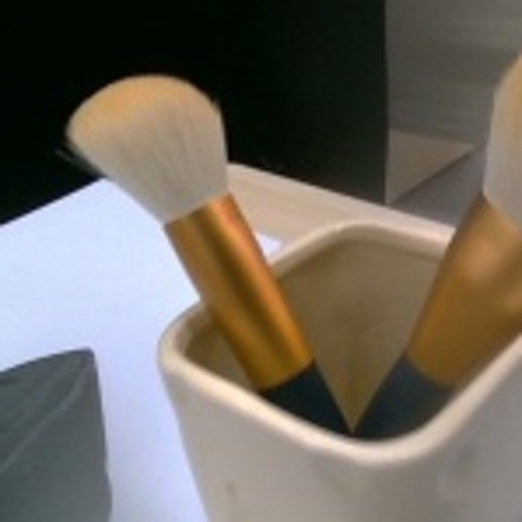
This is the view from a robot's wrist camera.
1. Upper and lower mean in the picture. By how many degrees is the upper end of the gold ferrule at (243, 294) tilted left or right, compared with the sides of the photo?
28 degrees left.
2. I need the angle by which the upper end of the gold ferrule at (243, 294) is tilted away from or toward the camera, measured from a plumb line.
17 degrees away.
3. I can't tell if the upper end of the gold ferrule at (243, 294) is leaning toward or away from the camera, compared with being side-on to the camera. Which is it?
Toward.
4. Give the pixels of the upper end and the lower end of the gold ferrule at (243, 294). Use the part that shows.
(197, 207) and (288, 378)
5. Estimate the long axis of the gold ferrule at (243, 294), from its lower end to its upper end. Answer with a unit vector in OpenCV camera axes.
[-0.44, -0.87, -0.21]
